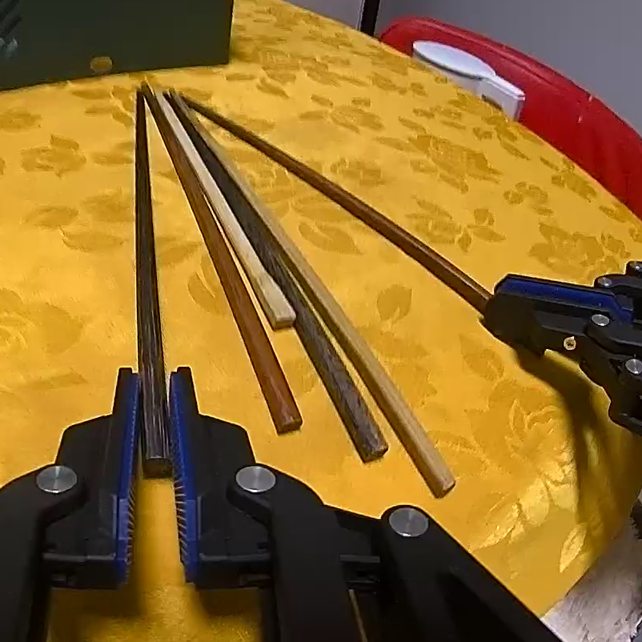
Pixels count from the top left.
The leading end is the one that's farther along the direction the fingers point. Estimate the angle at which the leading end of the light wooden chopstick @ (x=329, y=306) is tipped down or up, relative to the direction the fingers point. 26 degrees up.
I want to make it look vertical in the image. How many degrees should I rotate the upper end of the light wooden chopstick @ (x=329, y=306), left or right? Turn it 34 degrees right.
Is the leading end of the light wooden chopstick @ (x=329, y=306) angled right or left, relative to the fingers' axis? Left.
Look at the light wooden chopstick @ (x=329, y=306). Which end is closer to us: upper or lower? Lower.
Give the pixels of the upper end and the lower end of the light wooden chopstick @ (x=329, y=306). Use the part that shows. (x=196, y=124) and (x=444, y=495)
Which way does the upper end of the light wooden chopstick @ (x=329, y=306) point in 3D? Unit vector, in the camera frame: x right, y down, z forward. [-0.47, -0.71, 0.52]
